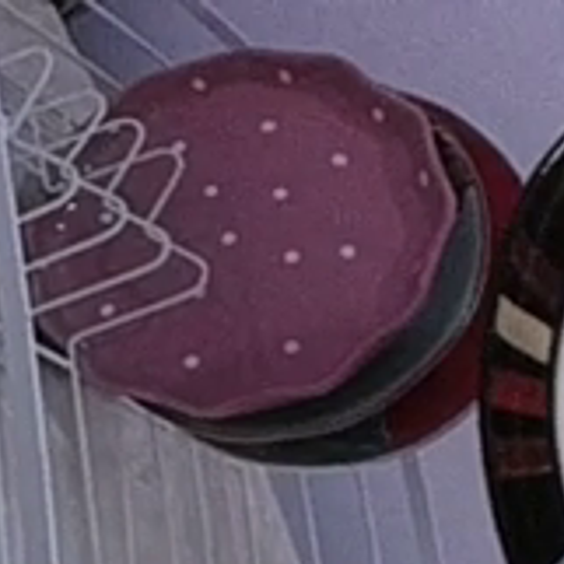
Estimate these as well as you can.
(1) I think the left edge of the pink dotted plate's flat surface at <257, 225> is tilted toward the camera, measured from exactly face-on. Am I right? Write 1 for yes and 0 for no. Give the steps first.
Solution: Normal (right, down, forward): x=-0.22, y=-0.49, z=-0.84
Result: 0
